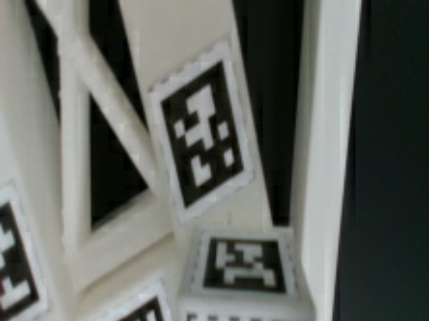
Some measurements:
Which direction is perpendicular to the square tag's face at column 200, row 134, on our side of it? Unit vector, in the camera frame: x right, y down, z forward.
(-0.02, 0.19, -0.98)
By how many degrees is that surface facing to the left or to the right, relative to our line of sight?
To the left by 4°.
